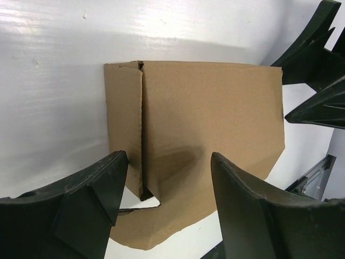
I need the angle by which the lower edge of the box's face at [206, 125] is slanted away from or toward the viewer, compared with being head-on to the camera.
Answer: 7° away.
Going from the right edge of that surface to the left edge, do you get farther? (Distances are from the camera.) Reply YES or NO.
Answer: NO
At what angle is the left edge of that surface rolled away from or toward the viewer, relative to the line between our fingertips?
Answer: 40° toward.
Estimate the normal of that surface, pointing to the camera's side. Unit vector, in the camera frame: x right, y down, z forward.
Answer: (0.63, 0.10, -0.77)
